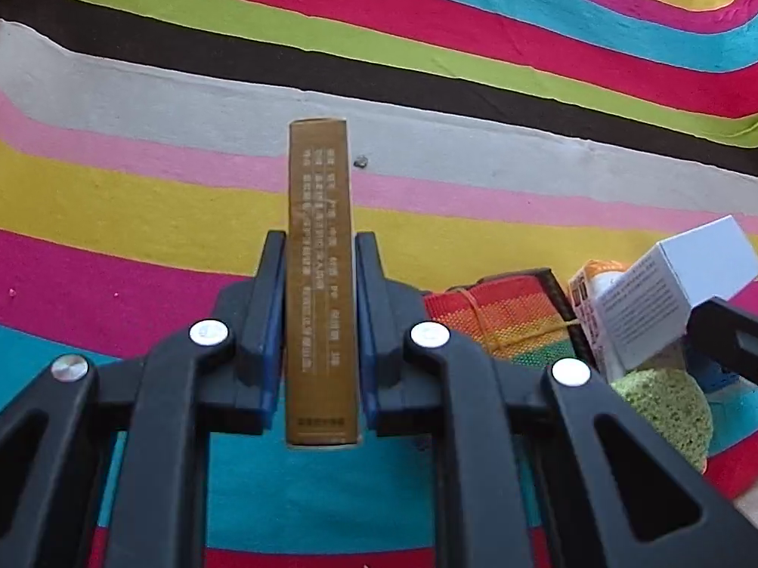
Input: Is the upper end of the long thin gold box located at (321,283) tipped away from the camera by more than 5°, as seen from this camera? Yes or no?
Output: Yes.
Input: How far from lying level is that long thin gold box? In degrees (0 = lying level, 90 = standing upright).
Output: 14°.
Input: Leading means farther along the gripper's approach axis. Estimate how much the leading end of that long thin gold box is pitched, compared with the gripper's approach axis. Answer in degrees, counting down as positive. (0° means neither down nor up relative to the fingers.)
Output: -40
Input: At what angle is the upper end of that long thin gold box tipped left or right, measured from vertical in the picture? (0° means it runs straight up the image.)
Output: 0°.
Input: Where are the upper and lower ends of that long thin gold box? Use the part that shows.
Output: (319,118) and (322,446)
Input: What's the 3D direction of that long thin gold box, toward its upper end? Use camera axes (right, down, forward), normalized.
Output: x=-0.06, y=-0.97, z=0.25
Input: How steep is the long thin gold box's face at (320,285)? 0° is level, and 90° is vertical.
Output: 20°.
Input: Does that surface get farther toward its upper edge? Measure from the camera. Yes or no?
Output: Yes.
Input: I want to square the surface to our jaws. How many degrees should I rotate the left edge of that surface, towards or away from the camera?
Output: Turn it 4° towards the camera.
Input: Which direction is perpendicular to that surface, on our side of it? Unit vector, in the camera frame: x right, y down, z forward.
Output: x=0.06, y=-0.25, z=-0.97
